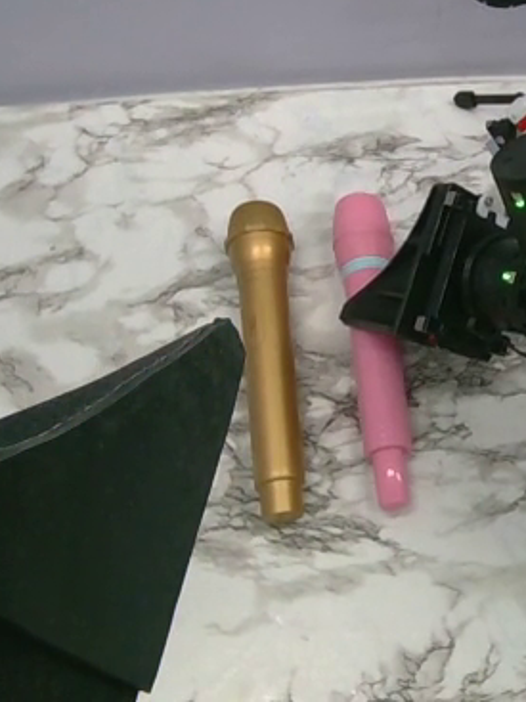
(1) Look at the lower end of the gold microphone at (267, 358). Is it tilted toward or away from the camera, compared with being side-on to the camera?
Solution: Toward
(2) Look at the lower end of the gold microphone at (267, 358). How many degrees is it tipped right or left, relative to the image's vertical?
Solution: 6 deg right
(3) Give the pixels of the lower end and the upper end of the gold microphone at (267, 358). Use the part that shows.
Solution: (284, 522) and (252, 201)
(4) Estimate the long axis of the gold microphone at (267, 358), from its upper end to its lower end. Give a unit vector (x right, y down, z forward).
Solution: (0.10, 0.90, -0.43)
